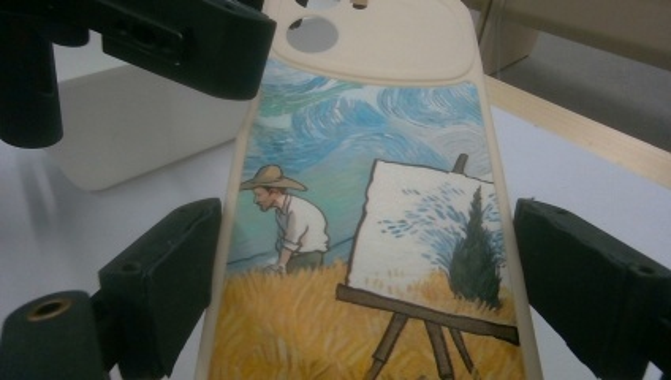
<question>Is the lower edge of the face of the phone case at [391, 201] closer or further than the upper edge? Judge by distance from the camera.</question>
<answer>Closer.</answer>
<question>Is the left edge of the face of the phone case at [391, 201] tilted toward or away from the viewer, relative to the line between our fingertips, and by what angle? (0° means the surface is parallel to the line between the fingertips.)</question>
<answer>Toward the viewer by 1 degree.</answer>
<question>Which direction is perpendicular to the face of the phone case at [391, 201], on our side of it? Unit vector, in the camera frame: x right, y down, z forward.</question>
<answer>x=0.02, y=-0.44, z=-0.90</answer>
